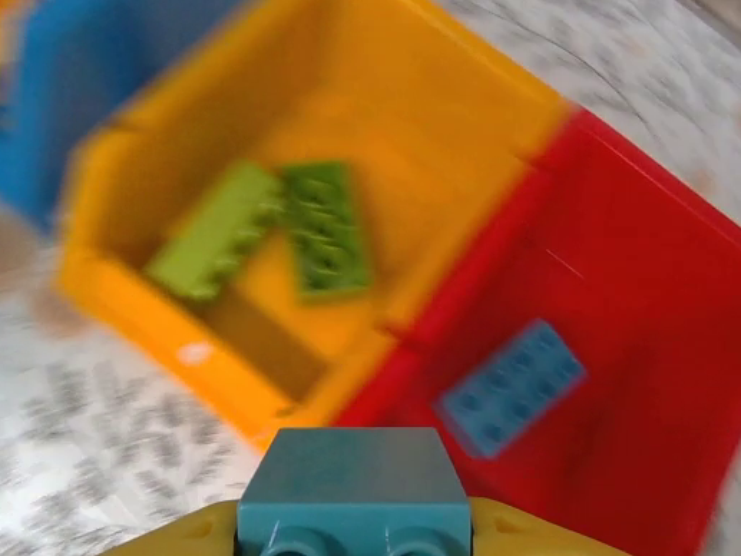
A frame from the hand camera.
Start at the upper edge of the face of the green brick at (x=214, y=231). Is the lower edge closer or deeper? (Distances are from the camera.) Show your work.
Normal (right, down, forward): x=0.22, y=-0.32, z=-0.92
Result: Closer.
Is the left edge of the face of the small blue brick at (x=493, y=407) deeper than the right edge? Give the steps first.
Normal (right, down, forward): x=0.22, y=-0.30, z=-0.93
Result: No.
